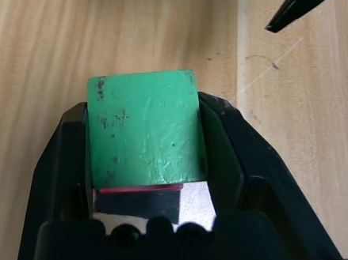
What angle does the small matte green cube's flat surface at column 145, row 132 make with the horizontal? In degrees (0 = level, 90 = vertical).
6°
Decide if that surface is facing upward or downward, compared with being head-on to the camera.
up
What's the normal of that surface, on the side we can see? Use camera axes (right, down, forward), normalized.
x=0.12, y=-0.21, z=-0.97
